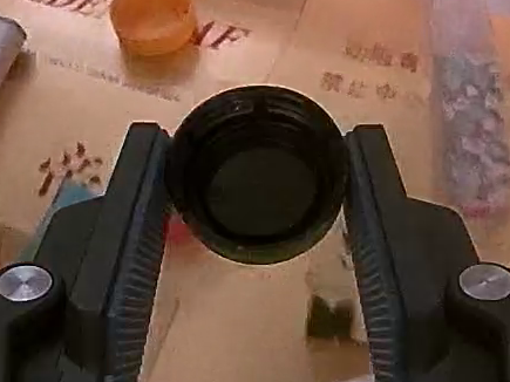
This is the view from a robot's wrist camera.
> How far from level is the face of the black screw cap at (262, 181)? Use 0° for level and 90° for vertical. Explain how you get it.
Normal (right, down, forward): x=-0.07, y=-0.01, z=-1.00
Up: x=-0.10, y=-0.39, z=-0.91
Result: 23 degrees
